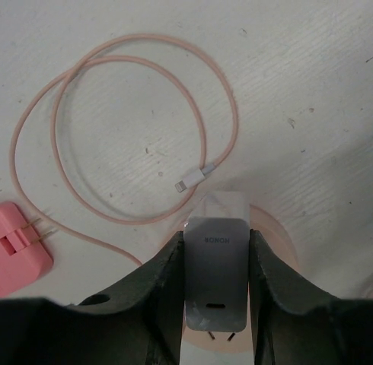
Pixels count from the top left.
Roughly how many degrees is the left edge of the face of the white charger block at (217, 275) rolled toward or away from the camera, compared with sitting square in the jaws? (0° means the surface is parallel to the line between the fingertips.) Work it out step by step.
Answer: Normal (right, down, forward): (-0.20, 0.22, -0.96)
Line between the fingertips: (0.99, 0.00, -0.15)
Result: away from the camera by 3 degrees
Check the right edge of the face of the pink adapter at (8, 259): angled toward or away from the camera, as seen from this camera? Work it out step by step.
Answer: Normal (right, down, forward): (-0.22, 0.21, -0.95)
Result: toward the camera
